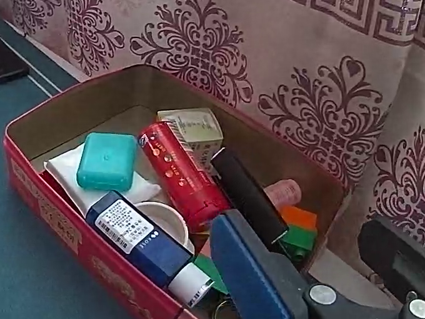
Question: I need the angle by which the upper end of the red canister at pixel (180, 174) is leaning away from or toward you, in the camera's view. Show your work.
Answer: Ends: upper (147, 127); lower (213, 222)
Axis, lower to upper (right, down, forward): x=-0.57, y=-0.71, z=0.42
Result: away by 27°

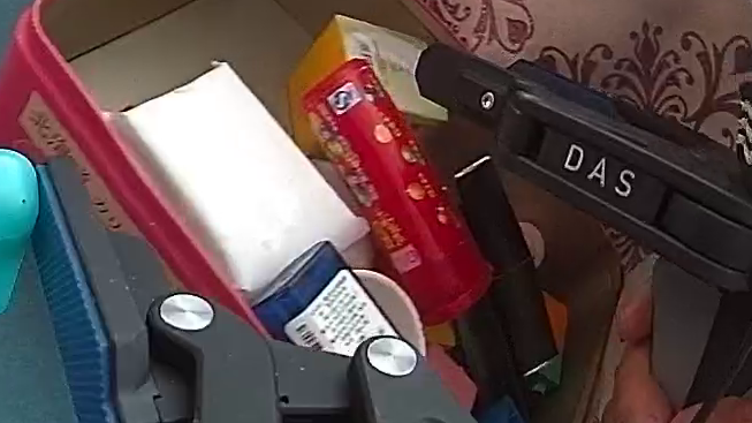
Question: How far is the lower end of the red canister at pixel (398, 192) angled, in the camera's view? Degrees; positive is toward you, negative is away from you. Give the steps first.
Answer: Ends: lower (456, 316); upper (331, 71)
Axis, upper to lower (right, down, forward): x=0.50, y=0.87, z=0.01
Result: 0

